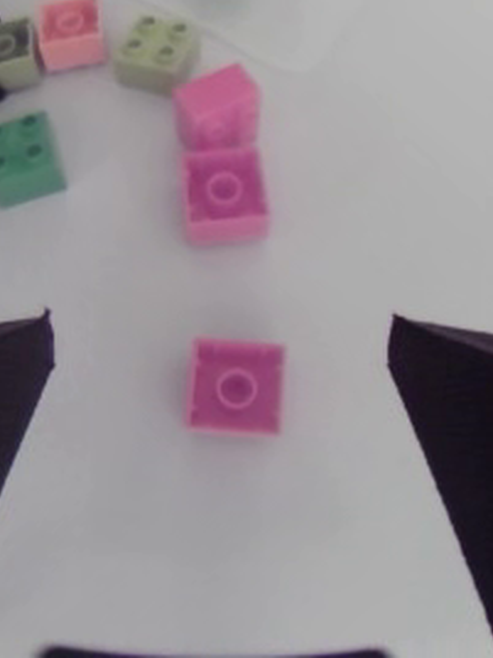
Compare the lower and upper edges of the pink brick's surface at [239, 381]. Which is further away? the upper edge
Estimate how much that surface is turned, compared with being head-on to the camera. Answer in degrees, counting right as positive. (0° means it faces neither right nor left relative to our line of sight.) -2
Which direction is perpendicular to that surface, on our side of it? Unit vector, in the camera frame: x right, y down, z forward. [-0.03, -0.28, -0.96]
